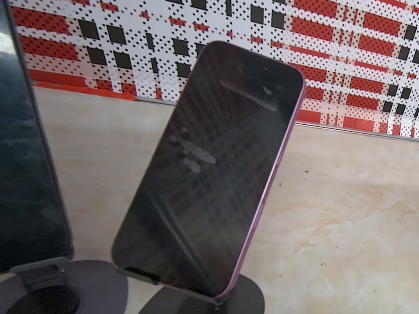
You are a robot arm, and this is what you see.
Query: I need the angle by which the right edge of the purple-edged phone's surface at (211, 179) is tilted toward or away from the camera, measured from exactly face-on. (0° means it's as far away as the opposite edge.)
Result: Toward by 24 degrees
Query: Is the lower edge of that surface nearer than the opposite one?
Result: Yes
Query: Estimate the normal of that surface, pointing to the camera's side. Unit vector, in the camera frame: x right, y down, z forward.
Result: [-0.40, -0.27, -0.88]
